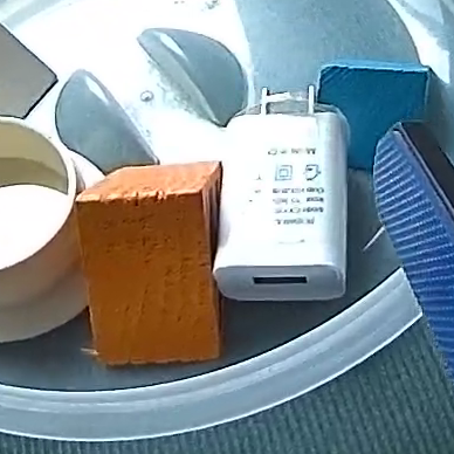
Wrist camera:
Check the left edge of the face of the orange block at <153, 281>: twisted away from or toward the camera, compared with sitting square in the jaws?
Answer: away
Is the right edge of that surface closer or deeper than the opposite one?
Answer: closer
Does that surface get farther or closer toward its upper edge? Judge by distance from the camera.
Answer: closer
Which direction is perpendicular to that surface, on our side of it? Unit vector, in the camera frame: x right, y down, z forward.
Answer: x=-0.07, y=0.23, z=-0.97
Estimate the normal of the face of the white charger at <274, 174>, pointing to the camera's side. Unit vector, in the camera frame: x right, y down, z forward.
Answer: x=-0.17, y=-0.44, z=-0.88
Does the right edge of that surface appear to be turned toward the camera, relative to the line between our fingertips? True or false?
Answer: true
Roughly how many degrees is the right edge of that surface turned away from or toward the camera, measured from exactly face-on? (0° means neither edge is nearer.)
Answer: toward by 8 degrees
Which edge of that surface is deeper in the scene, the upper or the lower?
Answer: upper
